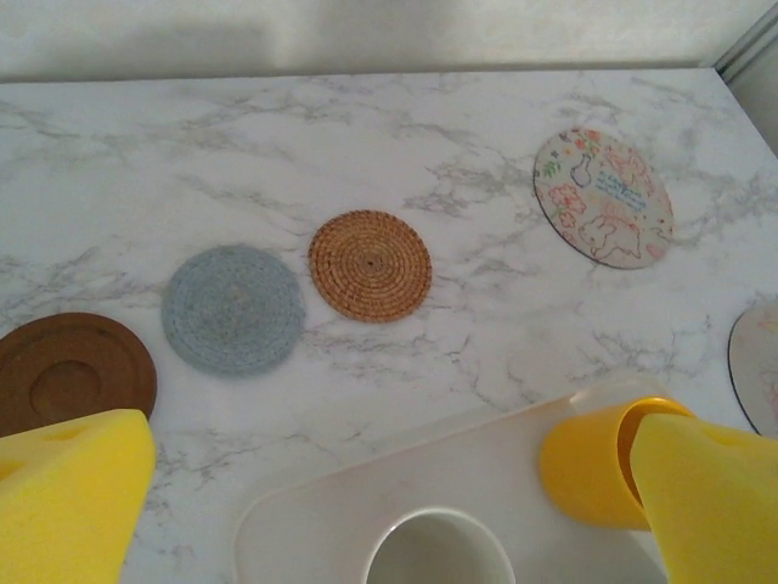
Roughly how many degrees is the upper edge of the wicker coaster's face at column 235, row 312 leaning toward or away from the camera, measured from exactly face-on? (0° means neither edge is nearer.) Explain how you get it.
Normal (right, down, forward): (0.25, -0.40, -0.88)
Result: Away by 21 degrees
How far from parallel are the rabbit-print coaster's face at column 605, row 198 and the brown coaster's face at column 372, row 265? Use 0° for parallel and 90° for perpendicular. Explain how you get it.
Normal (right, down, forward): (0.25, -0.40, -0.88)
Other normal: (0.25, -0.40, -0.88)
Result: 1 degree
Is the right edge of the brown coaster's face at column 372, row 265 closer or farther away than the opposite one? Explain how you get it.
Normal (right, down, forward): (0.25, -0.40, -0.88)
Result: Farther away
